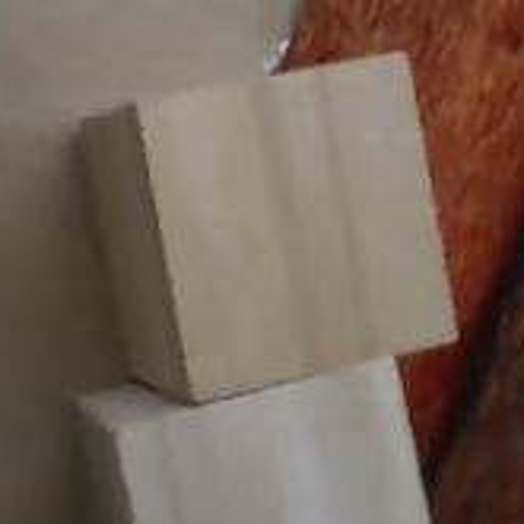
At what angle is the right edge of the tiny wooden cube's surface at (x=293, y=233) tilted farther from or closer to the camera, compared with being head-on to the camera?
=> 18° farther from the camera
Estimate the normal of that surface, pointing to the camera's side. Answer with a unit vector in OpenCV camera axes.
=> (0.29, 0.00, -0.96)
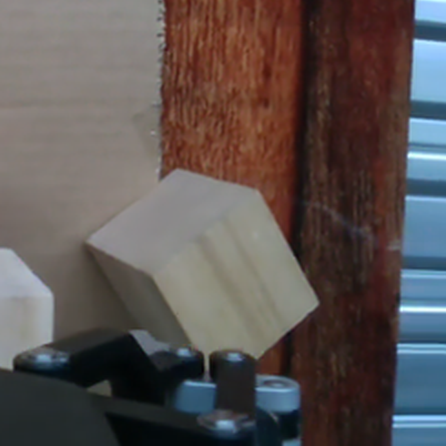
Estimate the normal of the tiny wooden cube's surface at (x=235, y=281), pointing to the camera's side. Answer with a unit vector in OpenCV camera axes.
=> (0.55, 0.20, -0.81)
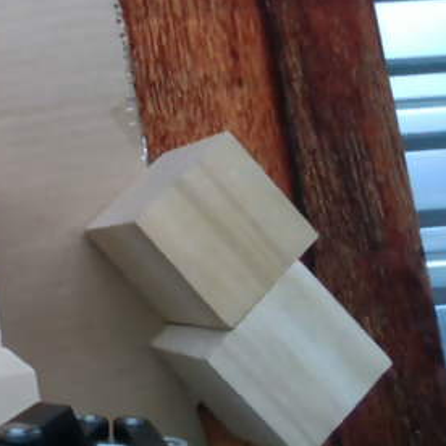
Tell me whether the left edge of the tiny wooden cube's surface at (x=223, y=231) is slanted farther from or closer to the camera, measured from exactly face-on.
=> closer to the camera
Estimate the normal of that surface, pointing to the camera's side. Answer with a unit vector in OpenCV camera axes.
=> (0.48, -0.08, -0.88)
